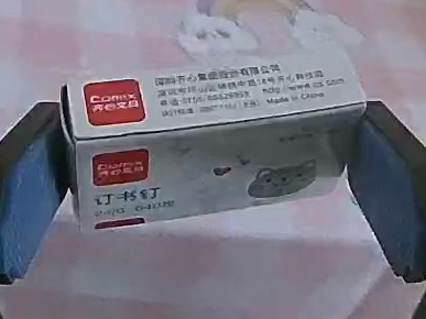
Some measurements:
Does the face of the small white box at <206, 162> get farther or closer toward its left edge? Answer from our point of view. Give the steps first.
Normal (right, down, forward): (0.22, 0.72, -0.66)
Result: closer
